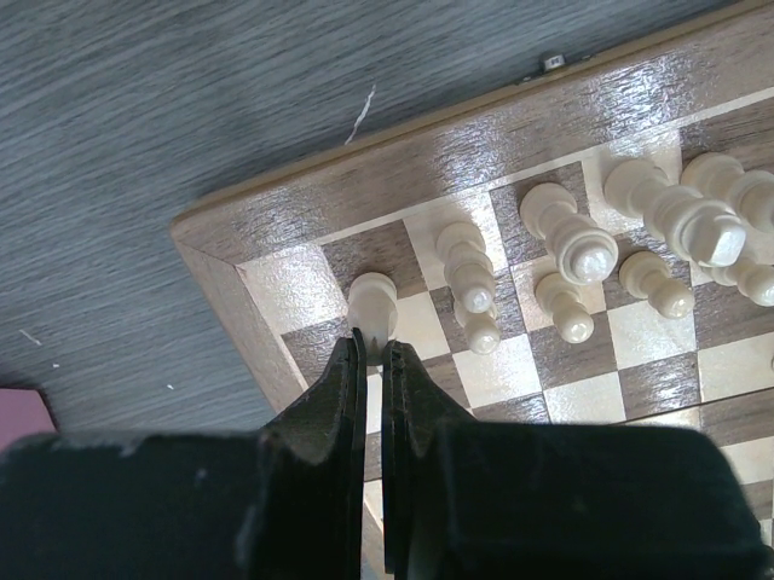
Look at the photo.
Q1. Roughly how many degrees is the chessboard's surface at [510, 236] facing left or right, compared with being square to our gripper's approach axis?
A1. 3° left

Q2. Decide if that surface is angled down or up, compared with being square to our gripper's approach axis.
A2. up

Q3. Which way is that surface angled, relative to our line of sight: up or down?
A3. down

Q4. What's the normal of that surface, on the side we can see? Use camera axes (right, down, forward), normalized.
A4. x=-0.03, y=0.46, z=-0.89

